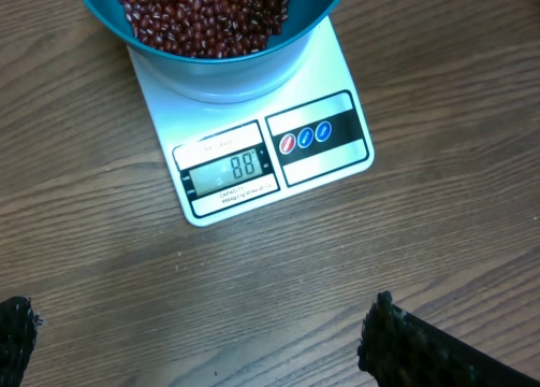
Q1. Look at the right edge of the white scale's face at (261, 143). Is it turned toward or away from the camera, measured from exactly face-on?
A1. away

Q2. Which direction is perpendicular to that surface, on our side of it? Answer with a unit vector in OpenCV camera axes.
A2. x=0.22, y=0.04, z=-0.98

